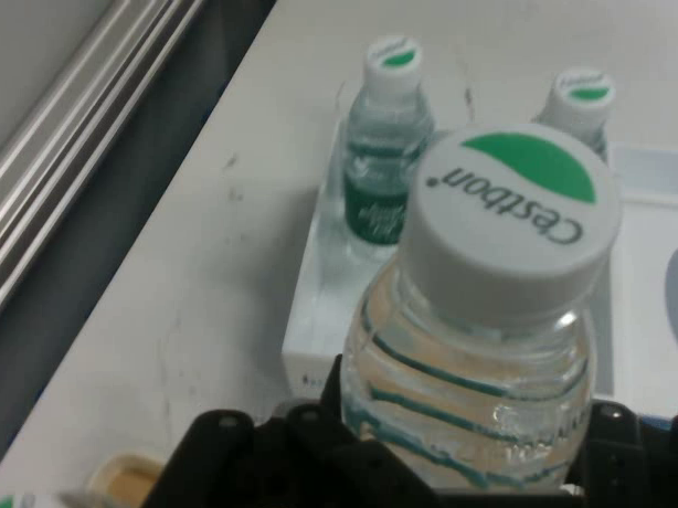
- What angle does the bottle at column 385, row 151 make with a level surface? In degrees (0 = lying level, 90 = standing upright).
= 81°
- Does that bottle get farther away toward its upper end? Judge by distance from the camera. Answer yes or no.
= no
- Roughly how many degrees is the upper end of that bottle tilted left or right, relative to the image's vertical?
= right by 9°
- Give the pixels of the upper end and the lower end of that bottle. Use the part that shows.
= column 403, row 36 and column 367, row 257
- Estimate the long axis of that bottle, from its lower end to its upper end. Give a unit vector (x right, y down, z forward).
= (0.07, -0.64, -0.77)
